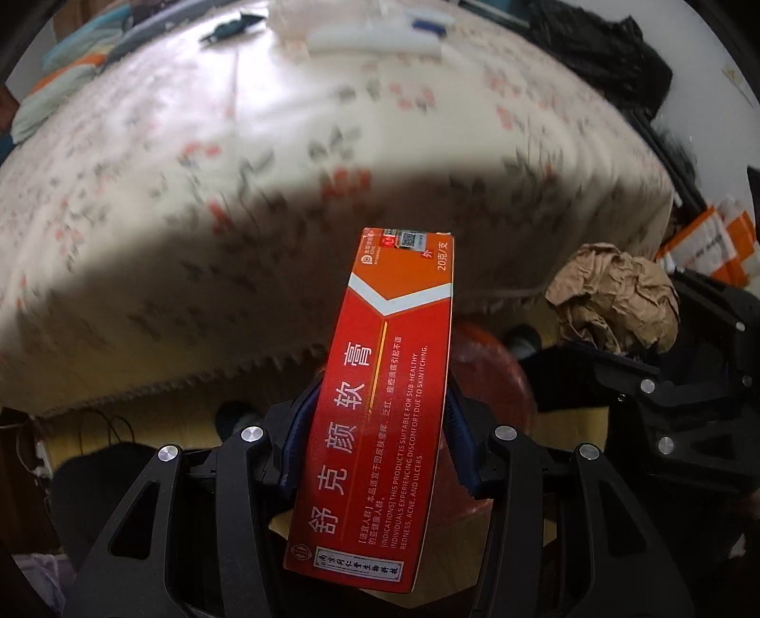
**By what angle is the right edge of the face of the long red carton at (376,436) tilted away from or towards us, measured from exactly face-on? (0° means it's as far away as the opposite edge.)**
Towards by 3 degrees

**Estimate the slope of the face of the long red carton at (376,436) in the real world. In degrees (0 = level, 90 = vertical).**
14 degrees

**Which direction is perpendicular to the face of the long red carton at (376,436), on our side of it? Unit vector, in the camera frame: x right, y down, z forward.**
(-0.04, -0.53, -0.85)

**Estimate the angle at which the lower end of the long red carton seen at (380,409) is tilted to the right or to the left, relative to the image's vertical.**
Left by 10 degrees

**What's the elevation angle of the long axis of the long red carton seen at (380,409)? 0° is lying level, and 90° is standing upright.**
10 degrees

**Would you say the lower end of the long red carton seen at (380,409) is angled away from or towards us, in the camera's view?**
Towards

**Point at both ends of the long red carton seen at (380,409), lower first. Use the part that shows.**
(347,586) and (408,226)

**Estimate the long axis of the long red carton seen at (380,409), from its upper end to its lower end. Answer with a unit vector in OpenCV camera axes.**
(-0.16, 0.84, -0.51)

